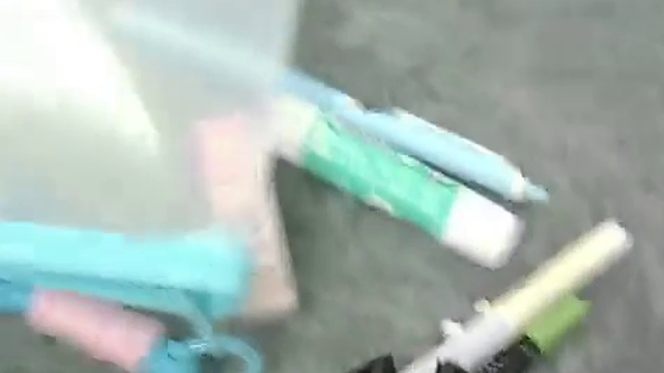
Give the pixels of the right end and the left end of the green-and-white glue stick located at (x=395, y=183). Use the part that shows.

(x=513, y=248) and (x=268, y=113)

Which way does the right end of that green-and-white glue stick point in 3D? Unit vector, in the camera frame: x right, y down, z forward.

[0.88, 0.47, -0.06]

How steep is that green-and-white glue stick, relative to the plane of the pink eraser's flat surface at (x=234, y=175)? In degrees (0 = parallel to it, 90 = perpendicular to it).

0 deg.

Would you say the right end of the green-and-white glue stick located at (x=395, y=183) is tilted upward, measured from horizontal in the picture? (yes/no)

No.

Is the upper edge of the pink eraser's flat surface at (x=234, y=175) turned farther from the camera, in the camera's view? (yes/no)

Yes.

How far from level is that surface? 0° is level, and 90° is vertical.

1 deg.

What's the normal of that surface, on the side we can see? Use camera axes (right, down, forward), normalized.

[0.16, -0.39, -0.91]

